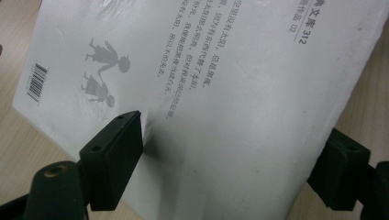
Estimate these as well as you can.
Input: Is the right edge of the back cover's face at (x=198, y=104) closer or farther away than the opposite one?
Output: Closer.
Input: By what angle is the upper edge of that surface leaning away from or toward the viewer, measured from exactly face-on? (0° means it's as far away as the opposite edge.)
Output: Away by 6 deg.
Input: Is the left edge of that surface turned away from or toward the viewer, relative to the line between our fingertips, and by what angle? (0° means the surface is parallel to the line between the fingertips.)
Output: Away by 29 deg.
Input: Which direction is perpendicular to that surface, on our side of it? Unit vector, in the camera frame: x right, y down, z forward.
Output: [-0.48, -0.07, -0.87]
